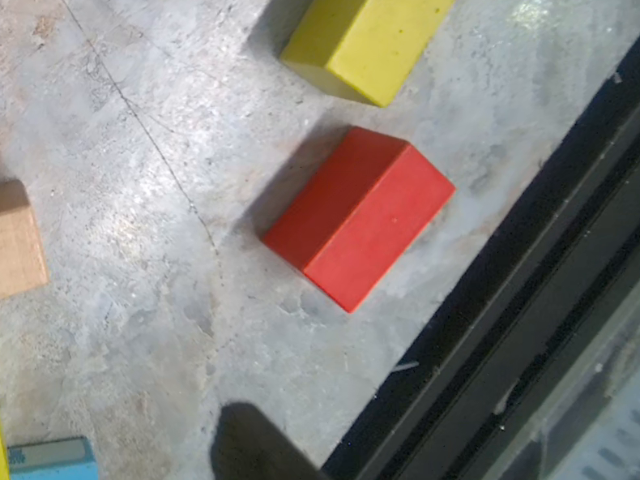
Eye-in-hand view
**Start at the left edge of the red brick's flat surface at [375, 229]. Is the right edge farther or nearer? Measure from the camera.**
Farther.

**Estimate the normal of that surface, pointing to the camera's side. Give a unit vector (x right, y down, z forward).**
(0.54, 0.34, -0.77)

